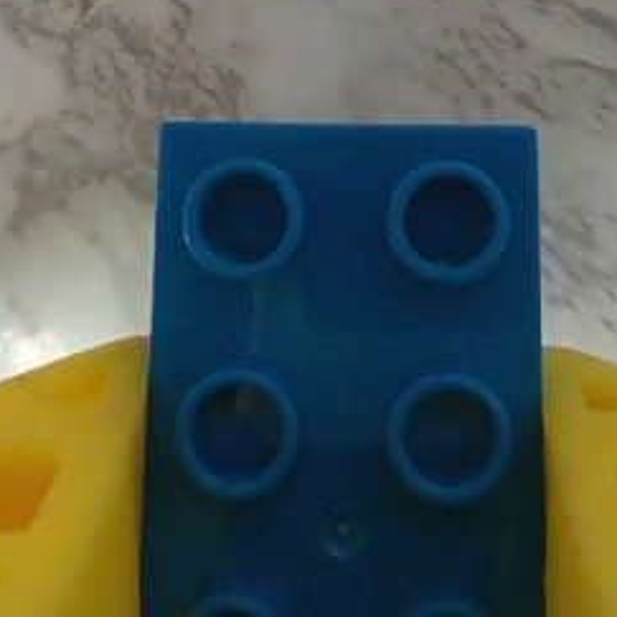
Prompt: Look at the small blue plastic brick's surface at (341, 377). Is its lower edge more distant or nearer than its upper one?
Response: More distant.

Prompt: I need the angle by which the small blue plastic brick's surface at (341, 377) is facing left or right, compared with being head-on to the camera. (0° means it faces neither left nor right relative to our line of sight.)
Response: Left by 3°.

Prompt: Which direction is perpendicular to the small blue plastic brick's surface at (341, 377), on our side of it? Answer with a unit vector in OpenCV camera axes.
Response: [-0.08, 0.12, -0.99]

